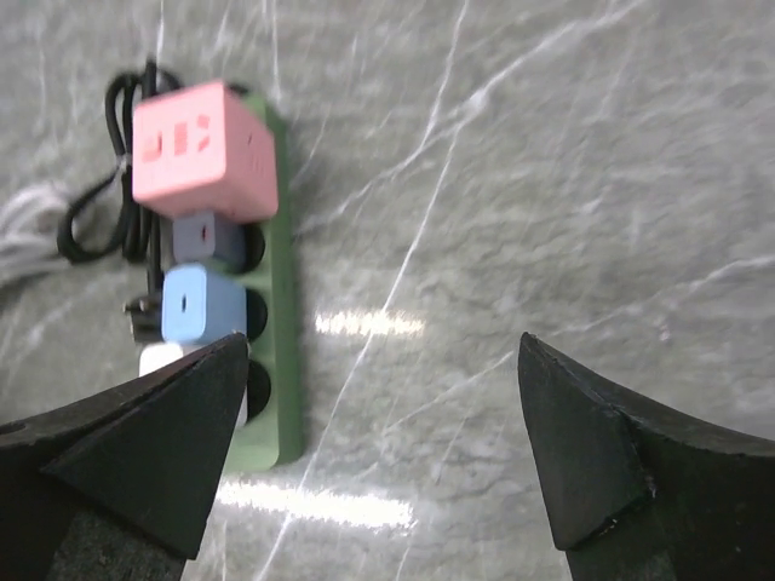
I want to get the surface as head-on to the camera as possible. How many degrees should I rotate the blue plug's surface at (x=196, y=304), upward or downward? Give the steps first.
Normal (right, down, forward): x=-0.29, y=-0.19, z=-0.94
Result: Turn it down by 12°.

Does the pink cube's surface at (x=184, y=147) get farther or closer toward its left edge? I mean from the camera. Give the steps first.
Normal (right, down, forward): x=-0.27, y=-0.20, z=-0.94
Result: Farther.

